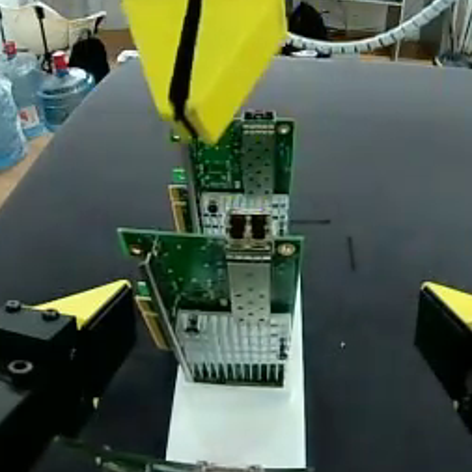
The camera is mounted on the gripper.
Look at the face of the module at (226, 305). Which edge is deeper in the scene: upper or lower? lower
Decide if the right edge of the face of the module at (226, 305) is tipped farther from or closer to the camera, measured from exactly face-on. closer
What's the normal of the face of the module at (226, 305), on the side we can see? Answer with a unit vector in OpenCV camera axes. [-0.09, 0.73, -0.68]
